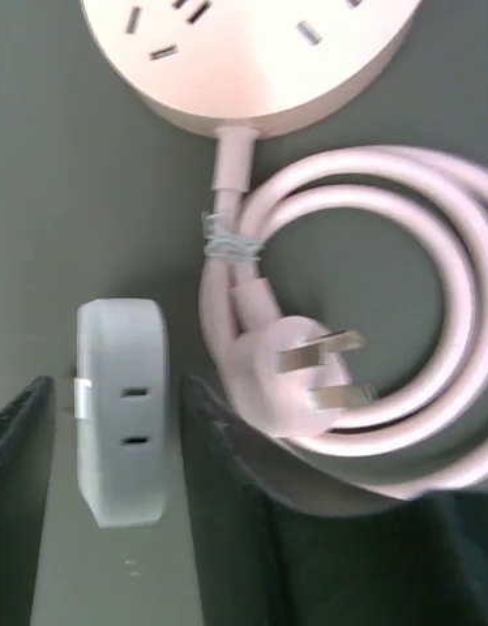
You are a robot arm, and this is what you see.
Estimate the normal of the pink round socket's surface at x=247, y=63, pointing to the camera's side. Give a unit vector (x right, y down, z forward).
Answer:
[-0.08, 0.15, -0.99]
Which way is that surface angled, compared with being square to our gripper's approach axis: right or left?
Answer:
left
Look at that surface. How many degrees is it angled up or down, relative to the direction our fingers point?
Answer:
40° up
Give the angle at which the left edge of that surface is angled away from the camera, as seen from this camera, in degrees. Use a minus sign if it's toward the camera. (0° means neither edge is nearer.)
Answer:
5
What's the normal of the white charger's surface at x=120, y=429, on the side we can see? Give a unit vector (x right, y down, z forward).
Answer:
[0.44, 0.10, -0.89]
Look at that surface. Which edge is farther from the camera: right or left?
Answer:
right
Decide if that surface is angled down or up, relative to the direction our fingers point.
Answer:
up
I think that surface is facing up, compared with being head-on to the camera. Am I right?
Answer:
nope
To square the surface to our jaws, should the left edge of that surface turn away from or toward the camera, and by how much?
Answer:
turn it 13° away from the camera
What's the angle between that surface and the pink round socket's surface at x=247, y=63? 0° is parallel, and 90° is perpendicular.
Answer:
31°
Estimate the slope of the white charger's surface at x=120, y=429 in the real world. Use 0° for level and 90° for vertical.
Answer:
31°
